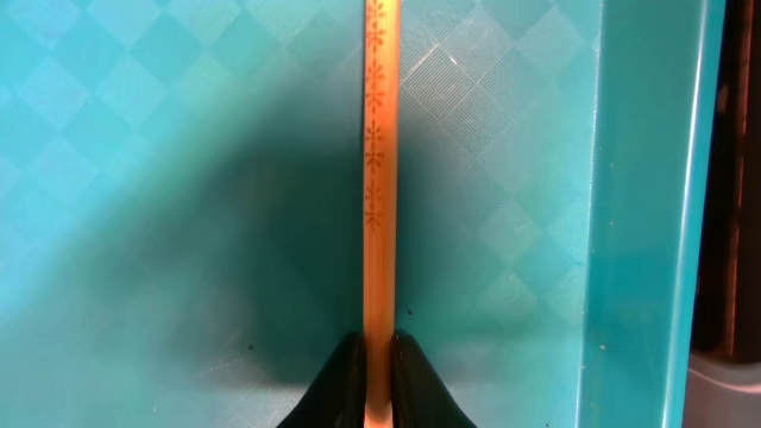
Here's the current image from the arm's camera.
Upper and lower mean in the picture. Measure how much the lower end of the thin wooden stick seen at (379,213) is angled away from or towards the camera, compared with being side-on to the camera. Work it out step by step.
Ends: lower (377,426); upper (381,0)
Axis, upper to lower (right, down, forward): x=-0.01, y=1.00, z=0.09
Result: 7 deg away from the camera
